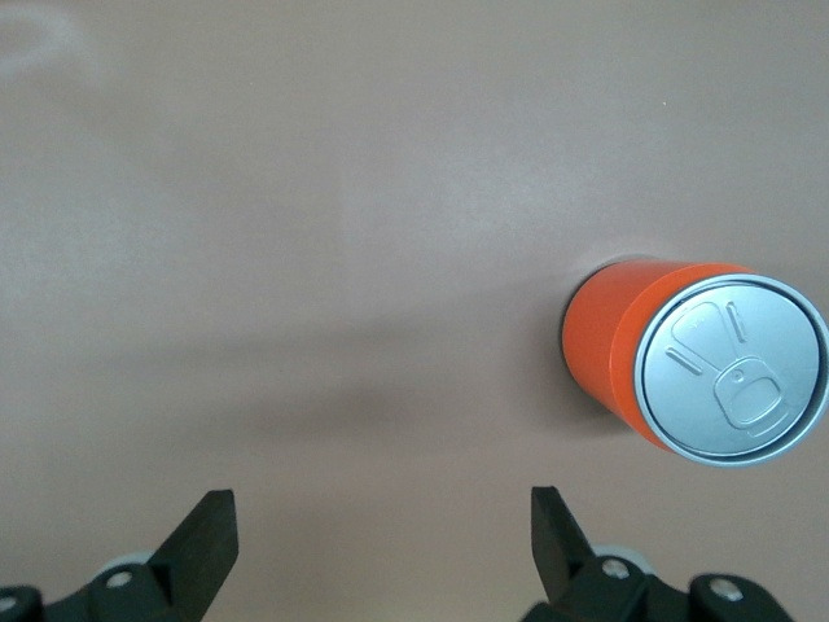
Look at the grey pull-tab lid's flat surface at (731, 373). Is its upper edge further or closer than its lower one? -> Closer.
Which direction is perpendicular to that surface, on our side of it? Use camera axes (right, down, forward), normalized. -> x=-0.01, y=0.14, z=-0.99
